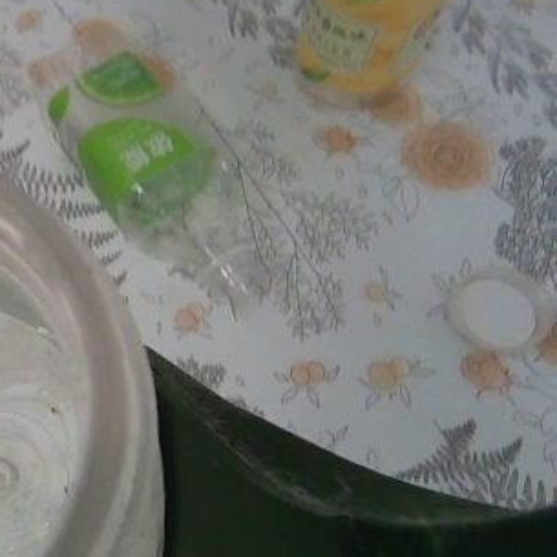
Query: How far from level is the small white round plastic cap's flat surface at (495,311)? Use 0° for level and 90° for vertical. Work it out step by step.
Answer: Normal (right, down, forward): (0.15, -0.36, -0.92)
Up: (0.15, -0.37, -0.92)
Result: 0°
